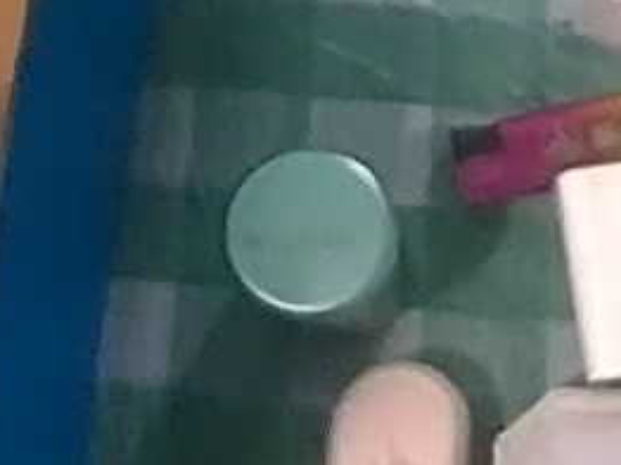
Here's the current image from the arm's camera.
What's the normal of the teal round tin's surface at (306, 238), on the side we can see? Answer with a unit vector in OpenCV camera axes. x=-0.13, y=-0.22, z=-0.97
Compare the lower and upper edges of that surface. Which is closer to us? The lower edge
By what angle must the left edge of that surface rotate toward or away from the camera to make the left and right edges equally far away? Turn it toward the camera by 8 deg
